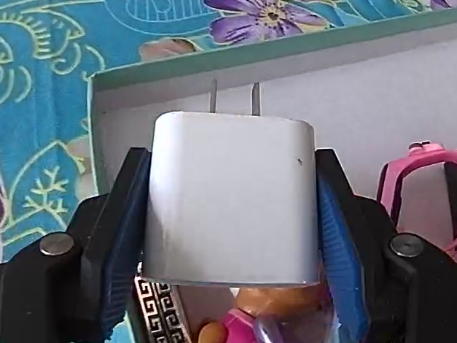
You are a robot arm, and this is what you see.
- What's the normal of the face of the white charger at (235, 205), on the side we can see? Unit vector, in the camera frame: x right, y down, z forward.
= x=0.11, y=-0.25, z=-0.96
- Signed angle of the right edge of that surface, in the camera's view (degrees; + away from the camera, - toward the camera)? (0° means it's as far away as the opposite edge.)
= 7
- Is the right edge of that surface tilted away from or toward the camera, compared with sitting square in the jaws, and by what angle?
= Away by 5 degrees.
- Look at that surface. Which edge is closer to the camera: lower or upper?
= Lower.
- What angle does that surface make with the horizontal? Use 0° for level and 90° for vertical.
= 8 degrees.
